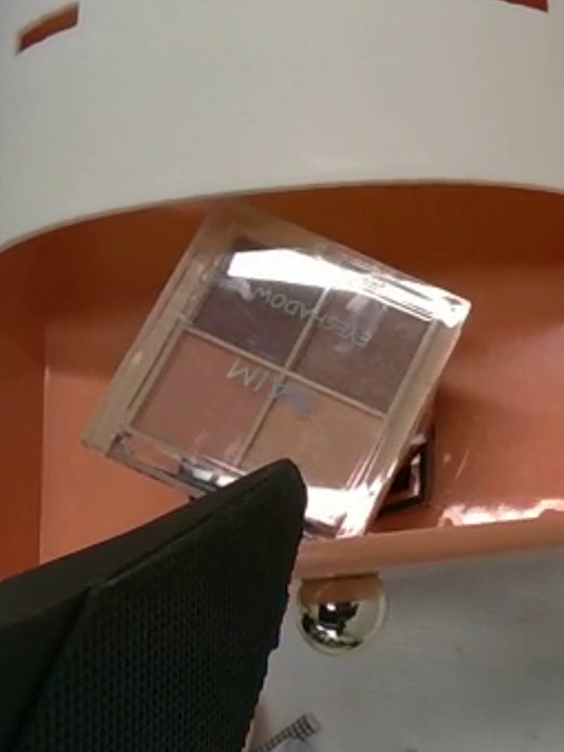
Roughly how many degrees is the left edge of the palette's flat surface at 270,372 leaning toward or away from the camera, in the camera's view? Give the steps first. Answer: Normal (right, down, forward): (-0.30, -0.21, -0.93)
Result: Away by 19°.
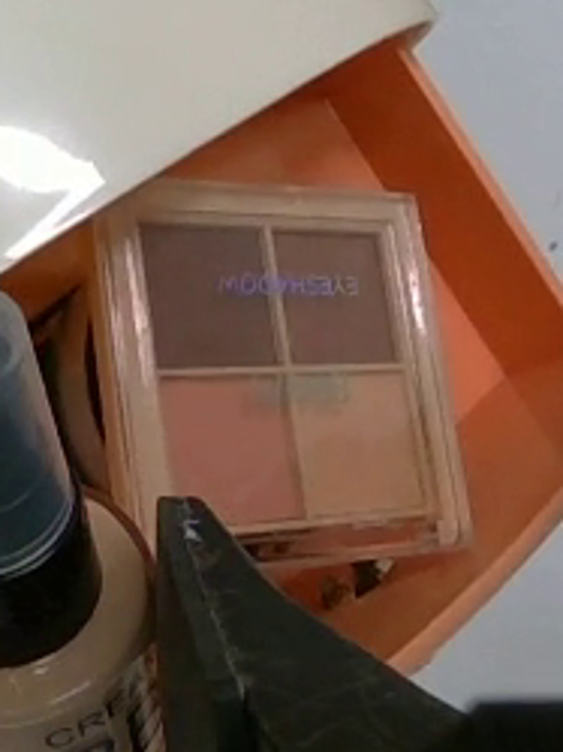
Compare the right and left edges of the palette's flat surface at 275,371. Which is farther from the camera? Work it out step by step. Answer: Normal (right, down, forward): (0.54, -0.21, -0.81)
Result: Right.
